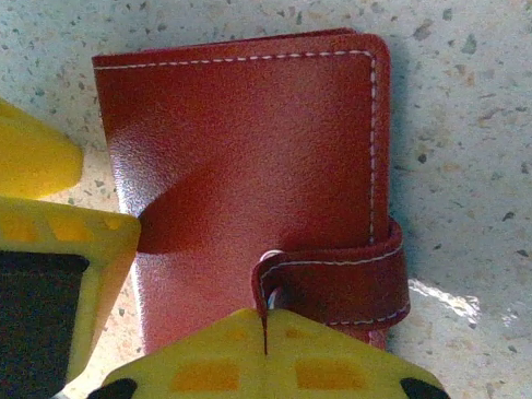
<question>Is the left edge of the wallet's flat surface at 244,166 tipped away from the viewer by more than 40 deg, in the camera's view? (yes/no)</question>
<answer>no</answer>
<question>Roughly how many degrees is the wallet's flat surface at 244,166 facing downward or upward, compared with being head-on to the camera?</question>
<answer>down by 17 deg</answer>
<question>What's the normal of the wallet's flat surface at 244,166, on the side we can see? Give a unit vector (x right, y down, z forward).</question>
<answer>(-0.39, 0.33, -0.86)</answer>
